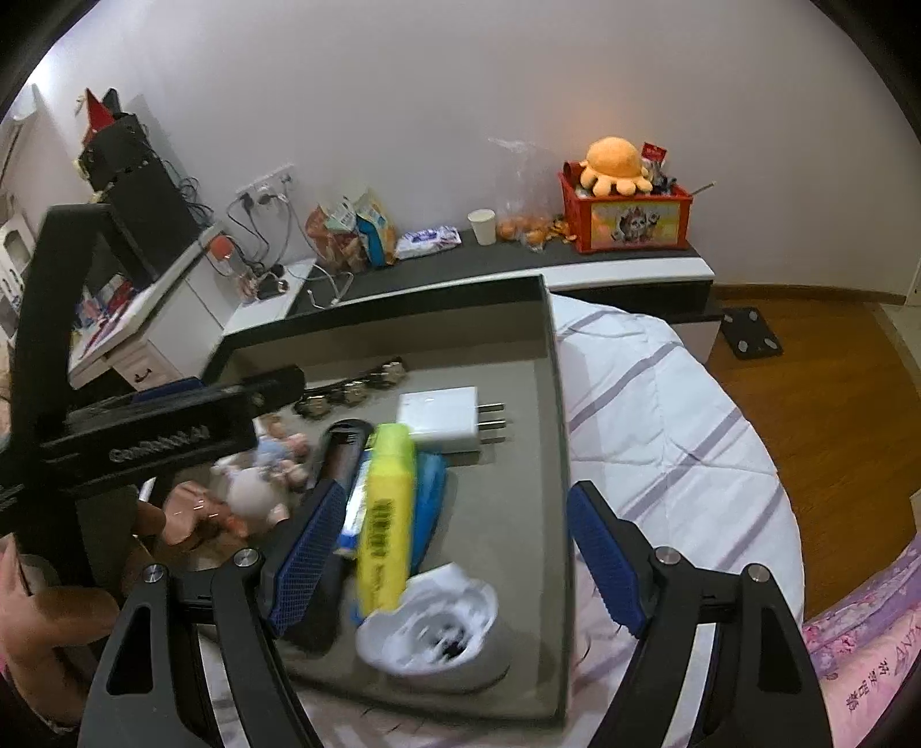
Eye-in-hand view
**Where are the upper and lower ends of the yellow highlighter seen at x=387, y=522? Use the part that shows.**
x=398, y=423 and x=378, y=619

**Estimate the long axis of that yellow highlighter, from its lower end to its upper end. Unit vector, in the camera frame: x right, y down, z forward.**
(0.05, -0.85, 0.52)

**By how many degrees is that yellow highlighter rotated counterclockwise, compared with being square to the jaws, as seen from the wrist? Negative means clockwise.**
-4

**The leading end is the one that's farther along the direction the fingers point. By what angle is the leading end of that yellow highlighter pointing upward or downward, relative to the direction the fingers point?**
47 degrees upward

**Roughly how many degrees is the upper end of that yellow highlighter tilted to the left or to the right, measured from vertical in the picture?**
6 degrees to the right

